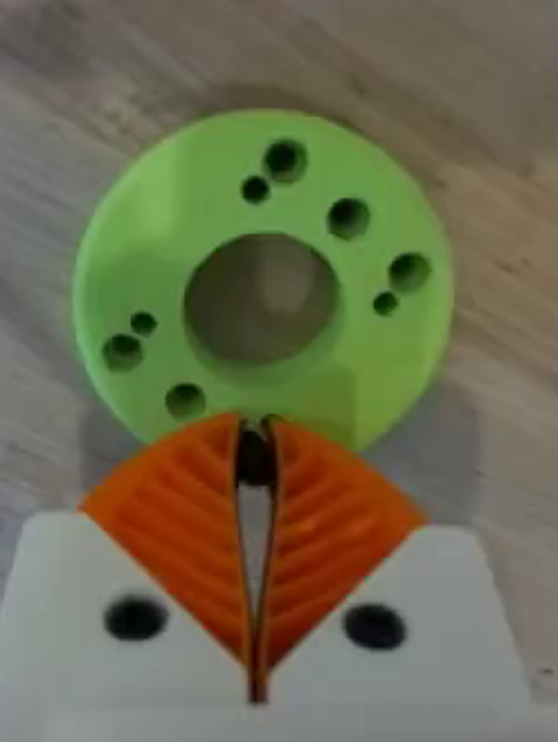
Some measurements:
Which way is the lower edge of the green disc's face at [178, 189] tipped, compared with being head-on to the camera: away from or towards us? Away.
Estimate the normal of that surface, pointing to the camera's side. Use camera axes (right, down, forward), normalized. (0.09, 0.36, -0.93)
